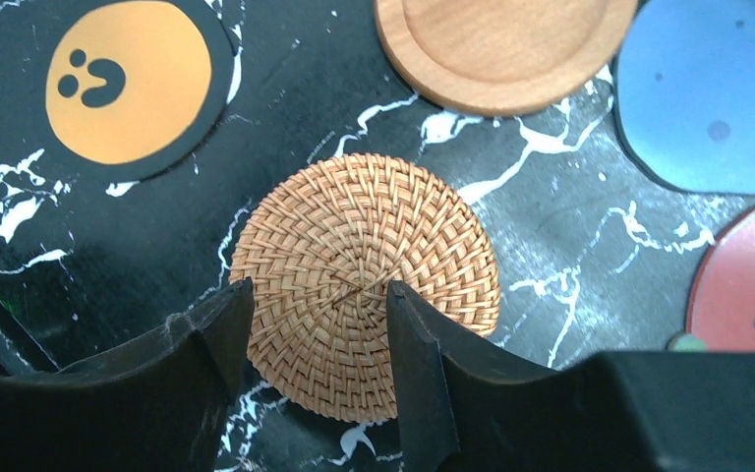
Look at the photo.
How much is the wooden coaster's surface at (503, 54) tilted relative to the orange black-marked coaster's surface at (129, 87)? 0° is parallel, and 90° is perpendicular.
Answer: 1 degree.
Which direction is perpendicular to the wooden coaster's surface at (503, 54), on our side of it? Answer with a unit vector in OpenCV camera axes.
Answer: [-0.06, -0.03, -1.00]
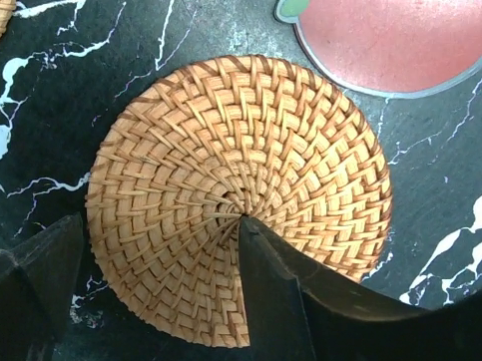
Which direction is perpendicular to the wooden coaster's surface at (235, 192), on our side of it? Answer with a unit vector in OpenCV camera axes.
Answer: [0.18, 0.27, -0.95]
